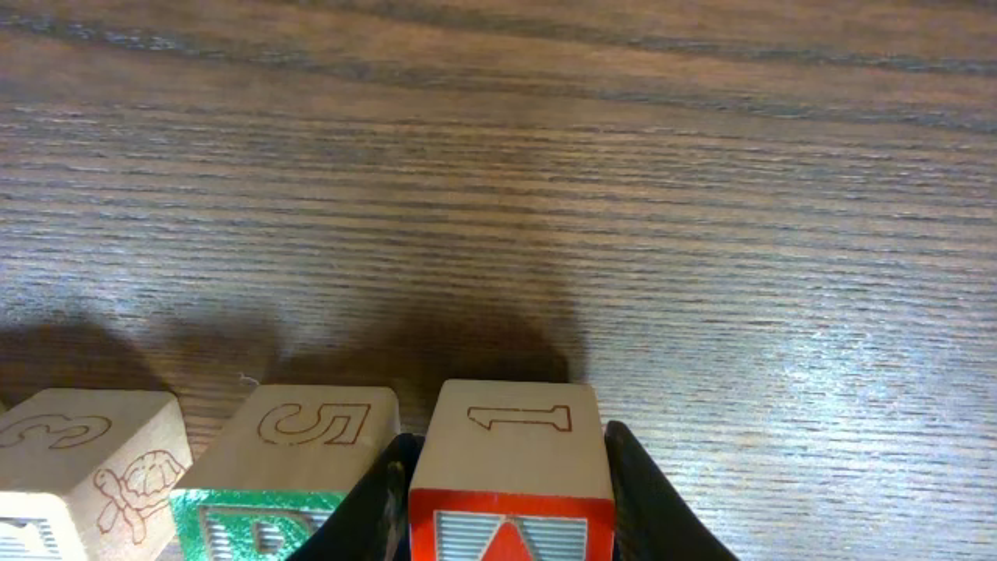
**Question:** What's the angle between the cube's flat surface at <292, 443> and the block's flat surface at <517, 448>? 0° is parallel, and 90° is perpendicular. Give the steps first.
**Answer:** Normal (right, down, forward): [0.00, -0.91, -0.41]
Other normal: [0.00, -0.93, -0.37]
Result: 2 deg.

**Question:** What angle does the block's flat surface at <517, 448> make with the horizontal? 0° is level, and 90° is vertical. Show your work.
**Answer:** Normal (right, down, forward): [0.00, -0.93, -0.37]
Up: [-0.02, 0.32, -0.95]
Result: 87 deg.

